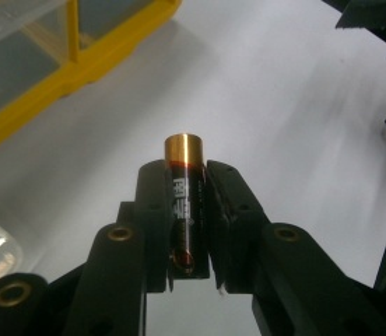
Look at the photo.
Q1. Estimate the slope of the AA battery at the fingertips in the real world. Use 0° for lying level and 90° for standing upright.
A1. 8°

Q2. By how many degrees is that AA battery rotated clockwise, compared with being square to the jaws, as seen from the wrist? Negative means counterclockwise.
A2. -1

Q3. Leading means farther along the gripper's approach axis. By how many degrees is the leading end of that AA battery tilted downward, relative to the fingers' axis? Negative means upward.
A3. -57

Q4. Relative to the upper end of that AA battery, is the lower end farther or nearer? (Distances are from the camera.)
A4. nearer

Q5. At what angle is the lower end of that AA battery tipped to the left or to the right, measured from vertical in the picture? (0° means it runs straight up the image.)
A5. to the right by 2°

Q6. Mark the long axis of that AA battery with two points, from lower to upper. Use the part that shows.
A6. (190, 278) and (184, 133)

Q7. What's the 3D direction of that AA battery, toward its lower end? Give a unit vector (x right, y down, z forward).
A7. x=0.04, y=0.96, z=-0.27

